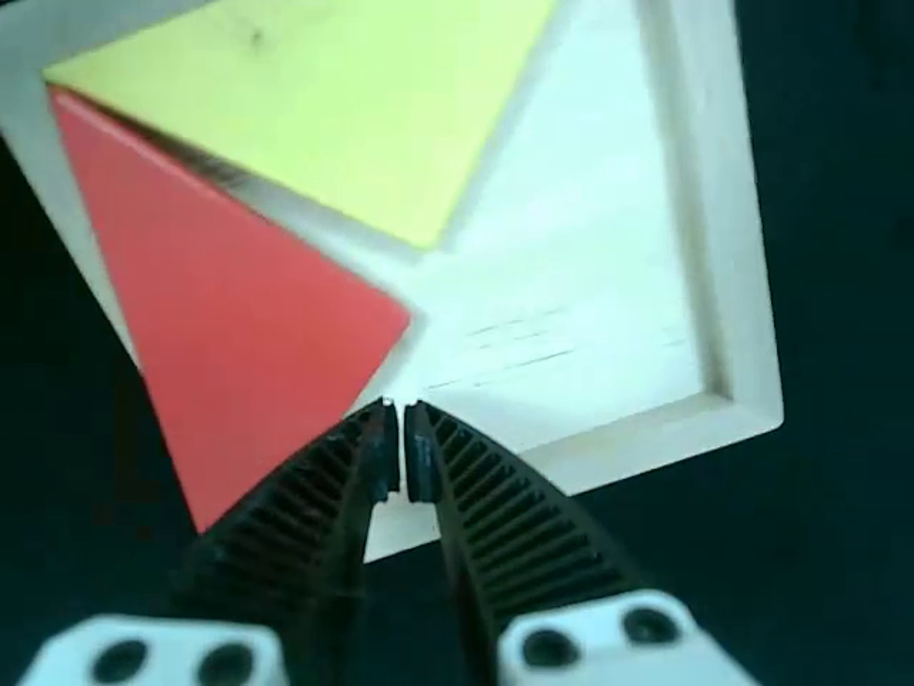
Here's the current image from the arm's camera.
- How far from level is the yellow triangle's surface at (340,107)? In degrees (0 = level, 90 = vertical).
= 2 degrees
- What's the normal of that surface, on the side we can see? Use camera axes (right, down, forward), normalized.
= x=0.12, y=0.36, z=-0.92
